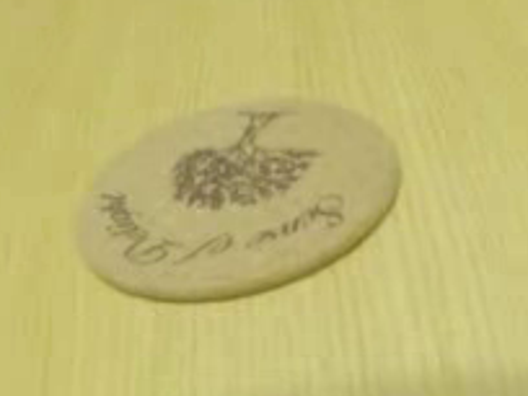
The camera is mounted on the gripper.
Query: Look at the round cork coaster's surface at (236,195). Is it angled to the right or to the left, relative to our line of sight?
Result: Left.
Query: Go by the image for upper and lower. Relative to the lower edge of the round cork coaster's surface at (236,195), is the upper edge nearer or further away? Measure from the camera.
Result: Further away.
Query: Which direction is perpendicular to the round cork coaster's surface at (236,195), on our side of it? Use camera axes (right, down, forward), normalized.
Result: x=-0.21, y=-0.72, z=-0.66
